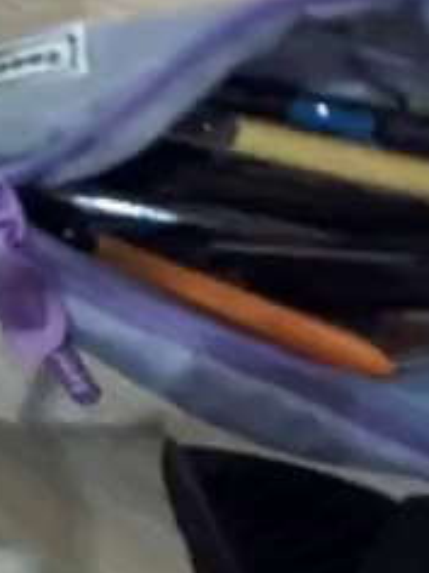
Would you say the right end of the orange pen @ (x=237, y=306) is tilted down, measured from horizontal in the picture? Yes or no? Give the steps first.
Ends: right (x=394, y=372); left (x=92, y=245)
Result: yes
